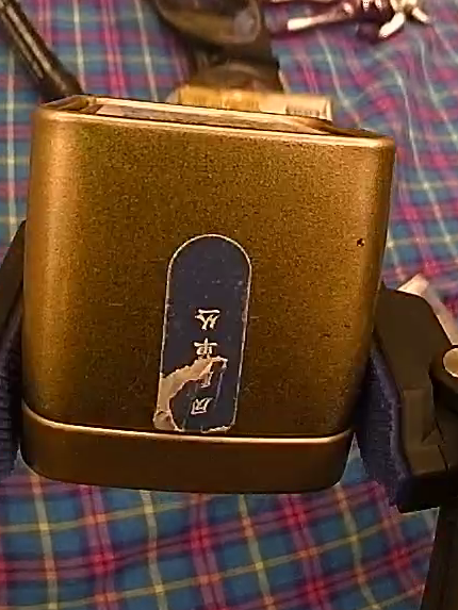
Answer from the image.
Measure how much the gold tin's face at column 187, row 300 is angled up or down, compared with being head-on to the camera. 17° down
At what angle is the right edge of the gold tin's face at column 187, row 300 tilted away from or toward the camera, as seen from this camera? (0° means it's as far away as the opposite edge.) 1° away from the camera
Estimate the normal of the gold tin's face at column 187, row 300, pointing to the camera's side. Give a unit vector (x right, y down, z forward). (0.08, 0.30, -0.95)
